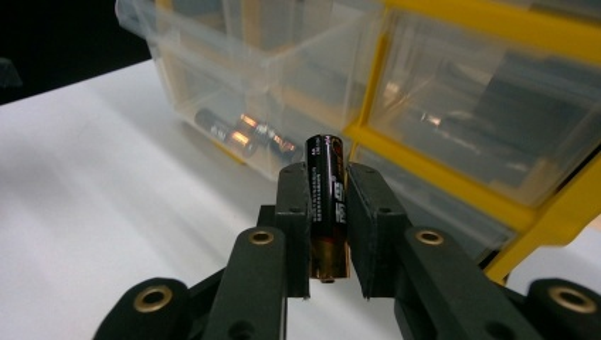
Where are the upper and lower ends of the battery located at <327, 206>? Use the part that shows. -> <323, 134> and <331, 281>
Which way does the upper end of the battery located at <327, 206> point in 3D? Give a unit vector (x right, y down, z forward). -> x=-0.01, y=-0.90, z=0.44
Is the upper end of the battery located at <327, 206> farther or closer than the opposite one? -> farther
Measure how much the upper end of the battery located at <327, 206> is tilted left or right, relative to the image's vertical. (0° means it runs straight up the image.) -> 3° left
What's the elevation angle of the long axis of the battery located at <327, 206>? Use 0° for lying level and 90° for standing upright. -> 20°
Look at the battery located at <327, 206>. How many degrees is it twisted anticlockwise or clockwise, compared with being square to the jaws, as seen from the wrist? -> 1° anticlockwise
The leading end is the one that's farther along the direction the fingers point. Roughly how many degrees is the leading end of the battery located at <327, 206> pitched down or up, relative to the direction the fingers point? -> 47° up
